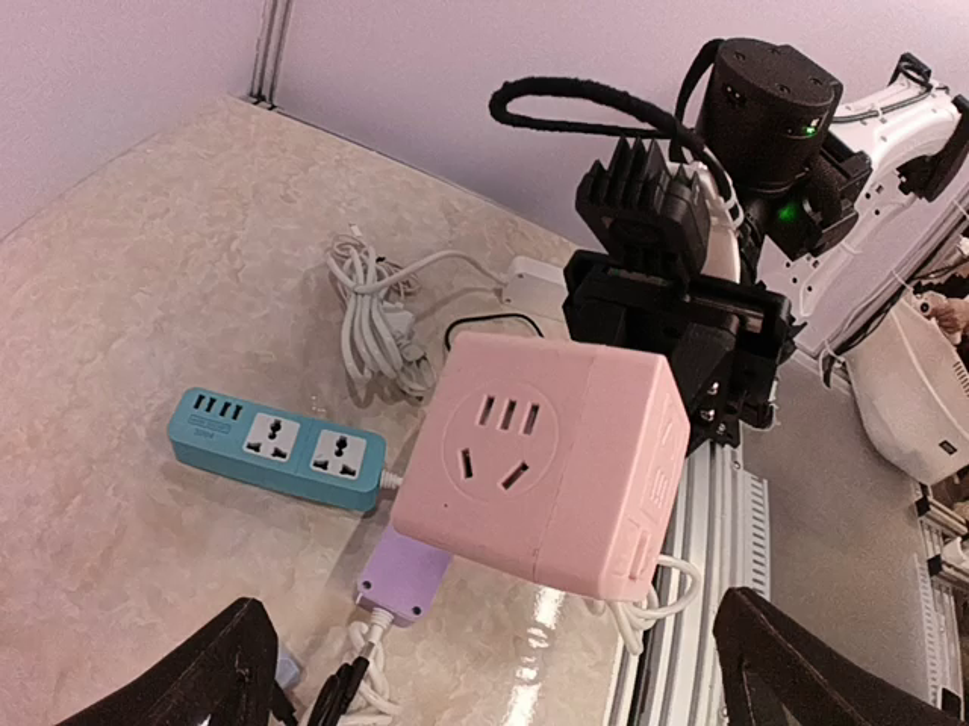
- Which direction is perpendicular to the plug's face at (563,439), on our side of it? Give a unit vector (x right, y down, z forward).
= (-0.43, -0.43, -0.79)
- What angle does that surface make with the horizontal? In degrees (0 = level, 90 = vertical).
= 47 degrees.
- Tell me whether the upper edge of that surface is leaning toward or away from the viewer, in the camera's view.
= Away.
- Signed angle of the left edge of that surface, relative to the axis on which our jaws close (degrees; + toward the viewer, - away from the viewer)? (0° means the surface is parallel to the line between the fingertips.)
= -25
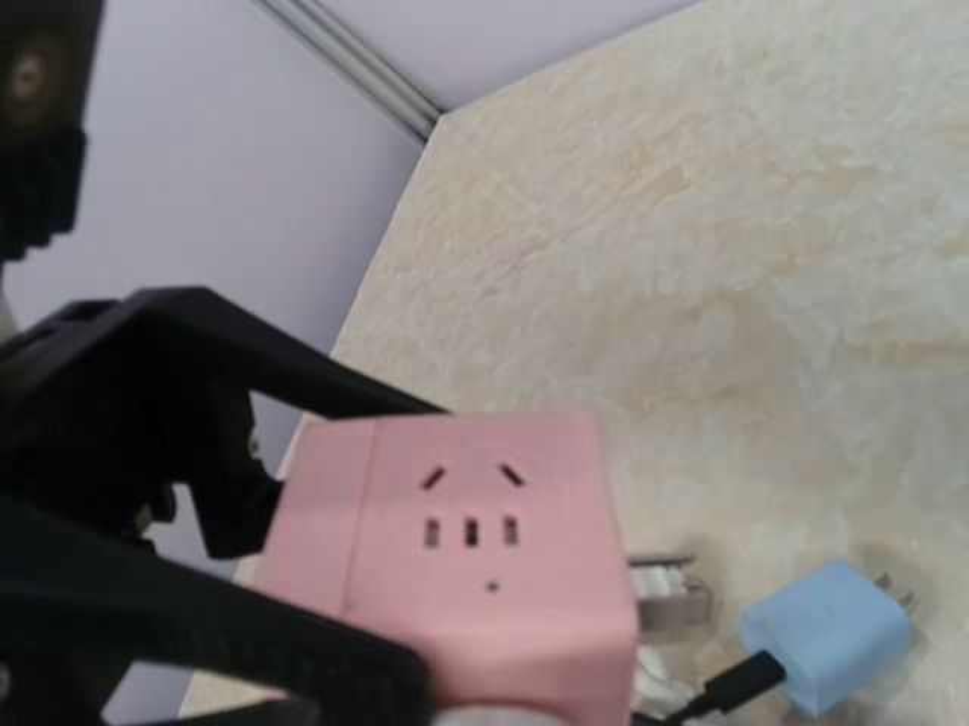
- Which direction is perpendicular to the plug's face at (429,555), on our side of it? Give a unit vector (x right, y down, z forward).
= (-0.04, -0.86, -0.51)
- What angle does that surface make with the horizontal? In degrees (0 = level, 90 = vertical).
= 44 degrees.
